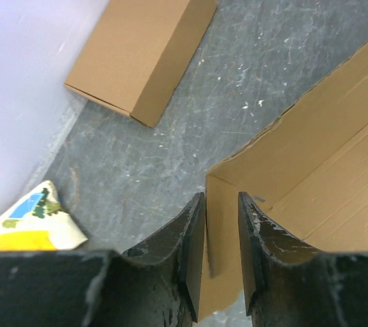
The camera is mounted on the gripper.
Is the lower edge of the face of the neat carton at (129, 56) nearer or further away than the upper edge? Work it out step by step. Normal (right, down, forward): [-0.47, -0.22, -0.86]
Result: Nearer.
